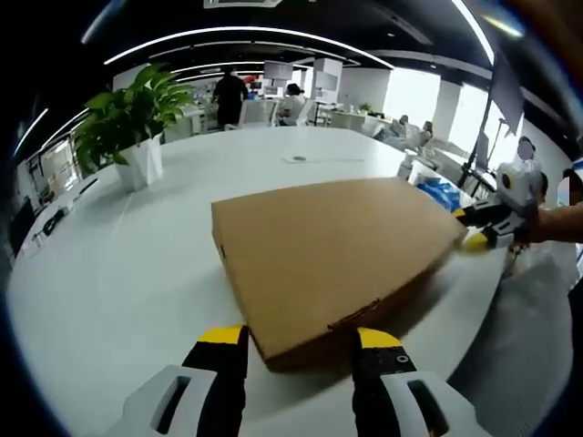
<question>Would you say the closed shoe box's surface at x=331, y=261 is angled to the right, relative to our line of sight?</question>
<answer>Yes</answer>
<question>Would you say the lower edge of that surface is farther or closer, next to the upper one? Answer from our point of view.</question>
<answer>Closer</answer>
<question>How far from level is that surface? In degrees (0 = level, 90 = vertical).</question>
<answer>1°</answer>
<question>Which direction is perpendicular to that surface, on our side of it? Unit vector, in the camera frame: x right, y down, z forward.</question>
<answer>x=0.07, y=-0.79, z=-0.61</answer>
